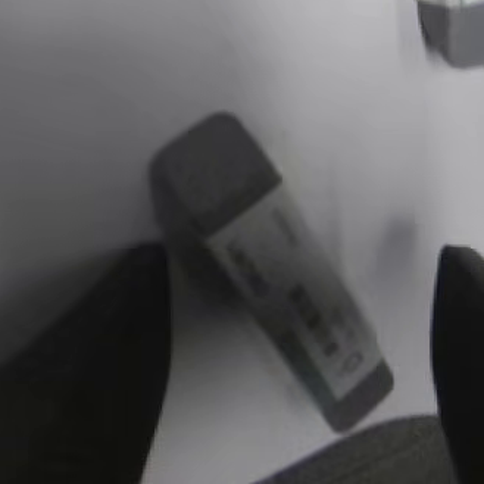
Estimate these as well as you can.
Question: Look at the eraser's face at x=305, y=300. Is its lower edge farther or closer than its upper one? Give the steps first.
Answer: Normal (right, down, forward): x=0.36, y=0.38, z=-0.85
Result: Farther

